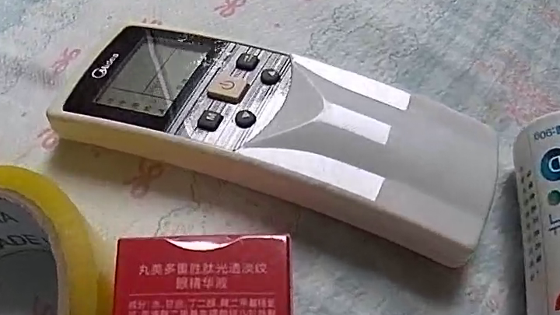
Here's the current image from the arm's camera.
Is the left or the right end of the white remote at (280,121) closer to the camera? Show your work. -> Ends: right (491,209); left (58,71)
Axis, left to right (right, down, forward): [0.93, 0.33, -0.19]
Result: Right.
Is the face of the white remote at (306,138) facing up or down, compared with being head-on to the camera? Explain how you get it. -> Normal (right, down, forward): [0.04, -0.58, -0.81]
Result: Up.
